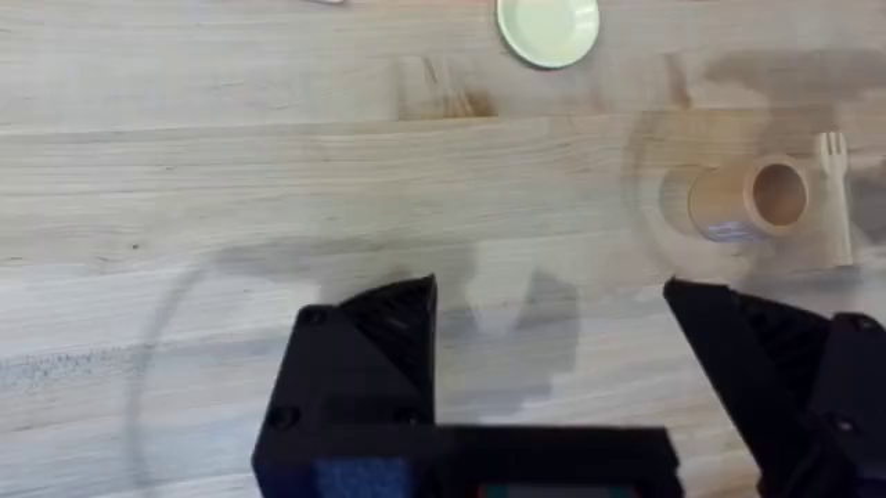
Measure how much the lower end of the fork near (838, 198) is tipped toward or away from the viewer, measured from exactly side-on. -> Toward by 1°.
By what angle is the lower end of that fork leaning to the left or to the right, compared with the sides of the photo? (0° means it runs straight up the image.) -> Right by 7°.
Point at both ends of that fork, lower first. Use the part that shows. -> (847, 265) and (830, 131)
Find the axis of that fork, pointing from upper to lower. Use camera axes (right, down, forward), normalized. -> (0.11, 0.99, -0.02)
